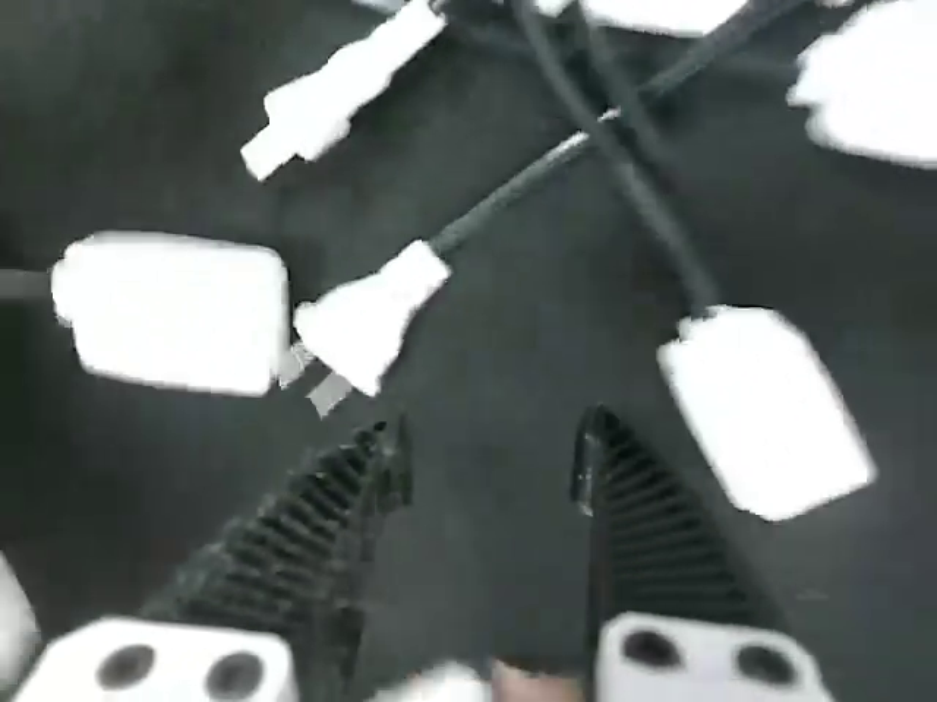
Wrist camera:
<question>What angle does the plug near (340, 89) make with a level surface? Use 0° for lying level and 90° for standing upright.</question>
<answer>4 degrees</answer>
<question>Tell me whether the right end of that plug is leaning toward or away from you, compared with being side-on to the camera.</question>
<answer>toward</answer>
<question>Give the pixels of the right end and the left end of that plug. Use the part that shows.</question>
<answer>(436, 7) and (247, 169)</answer>
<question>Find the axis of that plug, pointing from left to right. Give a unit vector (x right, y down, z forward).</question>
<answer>x=0.80, y=-0.55, z=-0.23</answer>
